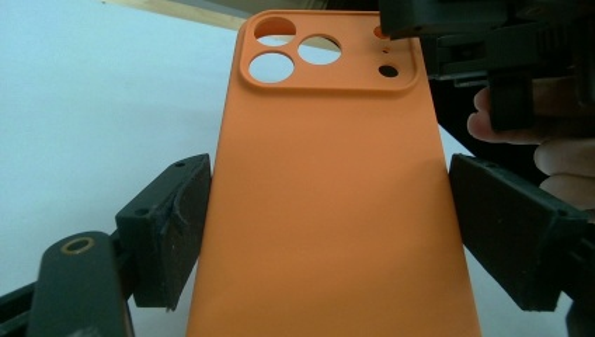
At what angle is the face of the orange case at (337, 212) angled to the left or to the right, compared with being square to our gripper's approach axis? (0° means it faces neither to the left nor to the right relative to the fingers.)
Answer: right by 1°
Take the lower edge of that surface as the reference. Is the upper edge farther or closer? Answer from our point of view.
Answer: farther
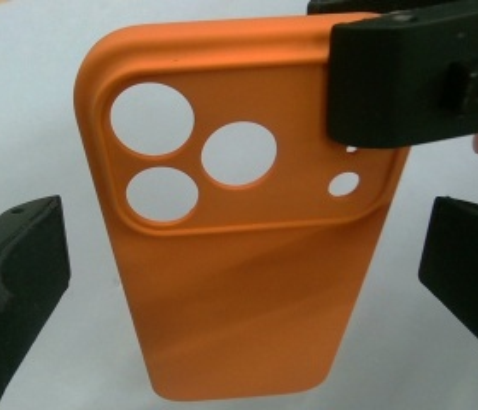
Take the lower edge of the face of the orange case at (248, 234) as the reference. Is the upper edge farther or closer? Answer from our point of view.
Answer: closer
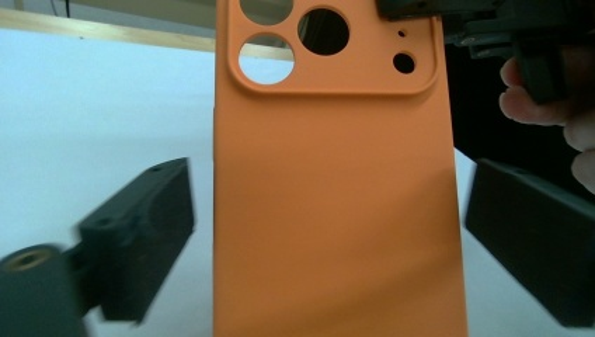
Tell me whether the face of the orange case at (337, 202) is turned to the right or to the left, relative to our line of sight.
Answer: right
